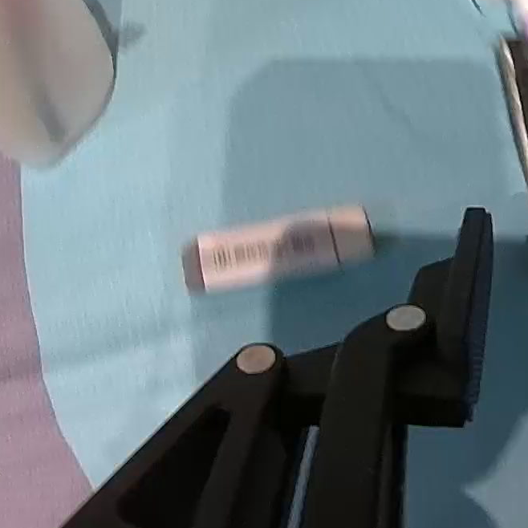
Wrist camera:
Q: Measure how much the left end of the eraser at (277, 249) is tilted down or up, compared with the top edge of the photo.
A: Down by 12 degrees
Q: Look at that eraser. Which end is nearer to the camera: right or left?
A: The right end
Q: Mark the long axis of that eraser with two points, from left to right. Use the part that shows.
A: (183, 267) and (371, 228)
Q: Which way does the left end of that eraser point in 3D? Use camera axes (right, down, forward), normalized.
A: x=-0.94, y=0.22, z=0.25
